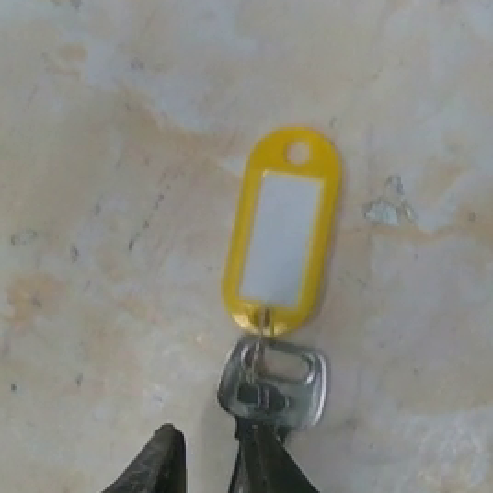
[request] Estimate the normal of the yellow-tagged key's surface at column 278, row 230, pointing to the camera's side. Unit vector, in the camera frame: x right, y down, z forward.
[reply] x=-0.09, y=-0.10, z=-0.99
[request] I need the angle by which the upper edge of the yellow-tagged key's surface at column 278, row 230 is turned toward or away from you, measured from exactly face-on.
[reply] 7° away.
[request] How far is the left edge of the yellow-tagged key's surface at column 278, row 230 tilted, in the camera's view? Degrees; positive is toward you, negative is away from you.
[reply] -3
